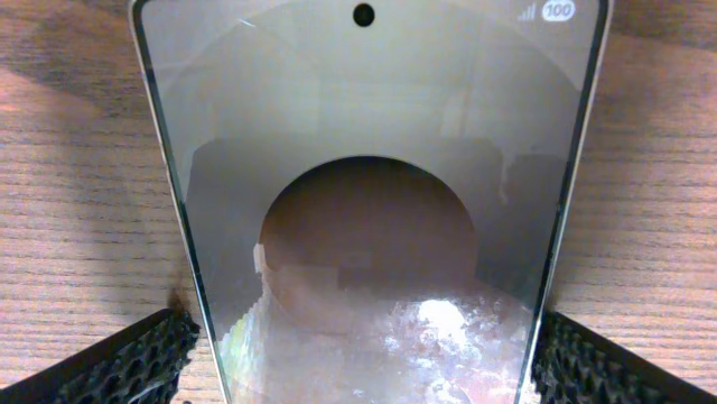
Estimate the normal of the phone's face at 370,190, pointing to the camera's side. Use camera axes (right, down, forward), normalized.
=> [-0.01, 0.39, -0.92]
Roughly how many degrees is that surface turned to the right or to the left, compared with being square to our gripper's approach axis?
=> 0 degrees.
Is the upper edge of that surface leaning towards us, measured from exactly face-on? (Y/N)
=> Y
